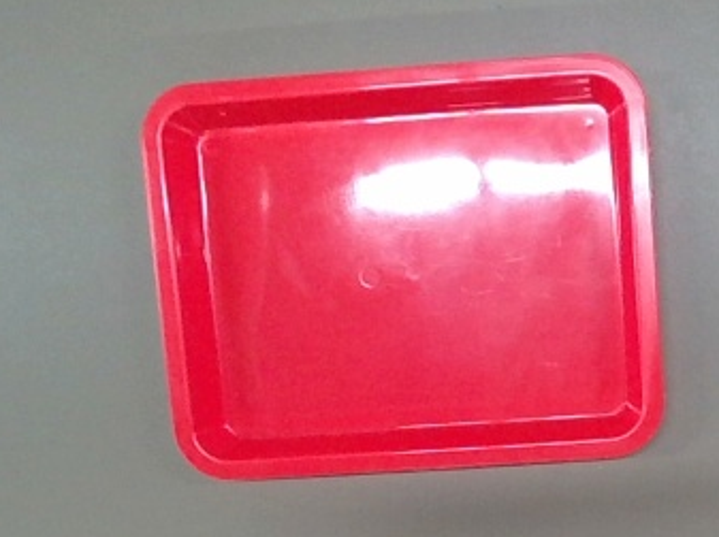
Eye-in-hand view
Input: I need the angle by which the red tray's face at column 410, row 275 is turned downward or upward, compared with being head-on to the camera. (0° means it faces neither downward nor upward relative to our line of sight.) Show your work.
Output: Normal (right, down, forward): x=-0.27, y=-0.02, z=-0.96
Result: 1 degree up
